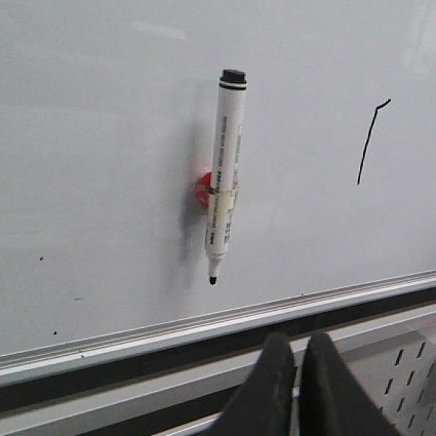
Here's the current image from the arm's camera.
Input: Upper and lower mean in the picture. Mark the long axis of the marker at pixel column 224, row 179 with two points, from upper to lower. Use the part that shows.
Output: column 235, row 70 and column 213, row 284
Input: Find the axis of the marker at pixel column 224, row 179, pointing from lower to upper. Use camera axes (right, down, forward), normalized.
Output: [0.09, -0.91, -0.41]
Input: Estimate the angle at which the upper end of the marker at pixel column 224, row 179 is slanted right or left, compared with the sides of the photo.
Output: 6° right
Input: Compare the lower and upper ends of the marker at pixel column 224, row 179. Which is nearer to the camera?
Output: the upper end
